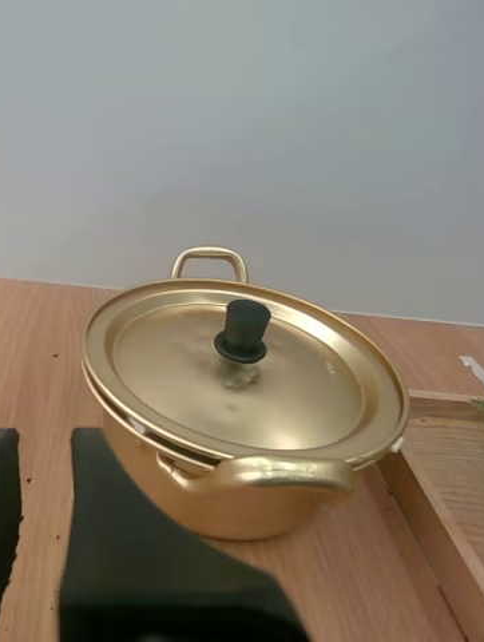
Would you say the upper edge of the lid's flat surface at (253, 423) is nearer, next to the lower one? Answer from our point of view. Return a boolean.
false
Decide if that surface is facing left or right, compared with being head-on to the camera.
right
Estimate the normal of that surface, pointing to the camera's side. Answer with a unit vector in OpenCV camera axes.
x=0.20, y=-0.87, z=-0.45
